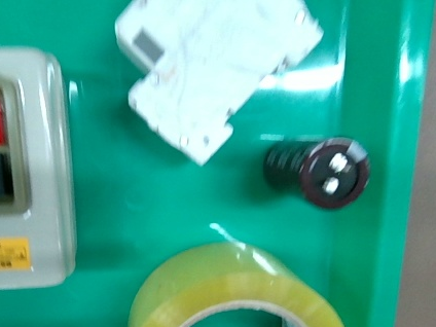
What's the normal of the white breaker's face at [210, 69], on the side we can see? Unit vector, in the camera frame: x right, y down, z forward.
(0.19, 0.06, -0.98)

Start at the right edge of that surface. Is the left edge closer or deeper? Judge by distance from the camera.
closer

